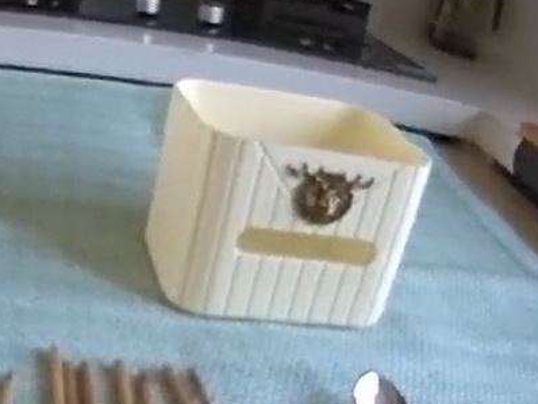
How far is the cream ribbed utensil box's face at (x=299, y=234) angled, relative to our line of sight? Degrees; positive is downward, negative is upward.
28

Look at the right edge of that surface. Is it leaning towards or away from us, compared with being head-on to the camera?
Away.

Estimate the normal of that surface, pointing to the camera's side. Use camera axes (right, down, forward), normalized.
(0.26, 0.42, -0.87)

